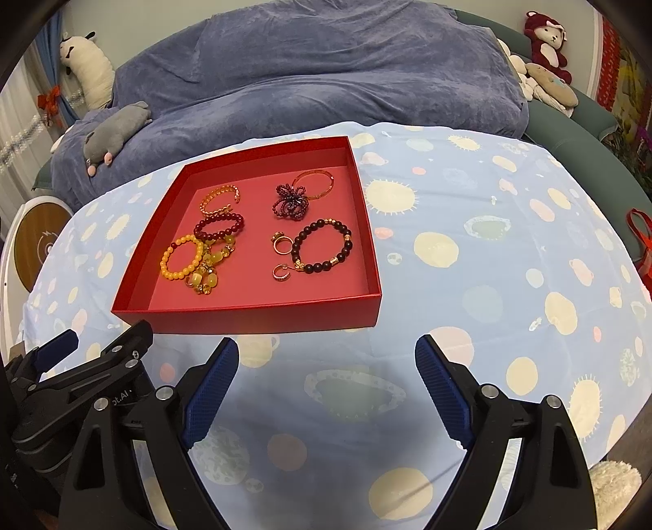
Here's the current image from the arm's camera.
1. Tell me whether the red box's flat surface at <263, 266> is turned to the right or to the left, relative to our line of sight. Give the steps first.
Normal (right, down, forward): x=-0.09, y=-0.59, z=-0.80
Result: To the left.
